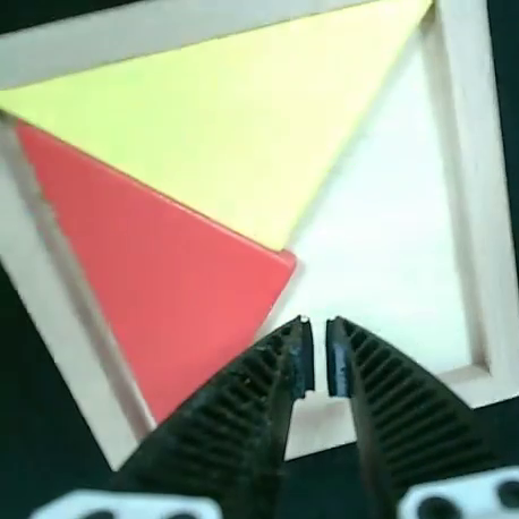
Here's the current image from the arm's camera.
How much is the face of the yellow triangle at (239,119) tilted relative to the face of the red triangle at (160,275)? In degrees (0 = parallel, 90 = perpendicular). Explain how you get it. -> Normal (right, down, forward): (-0.03, 0.33, -0.94)
Other normal: (-0.04, 0.36, -0.93)
Result: 2 deg
